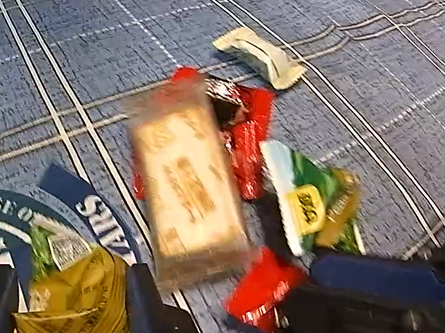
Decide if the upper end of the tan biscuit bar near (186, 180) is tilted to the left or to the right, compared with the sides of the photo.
left
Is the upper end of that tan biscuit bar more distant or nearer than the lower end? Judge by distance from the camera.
more distant
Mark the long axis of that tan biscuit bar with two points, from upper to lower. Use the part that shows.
(162, 72) and (204, 288)
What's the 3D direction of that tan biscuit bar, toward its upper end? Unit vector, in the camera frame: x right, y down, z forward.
[-0.22, -0.86, 0.46]
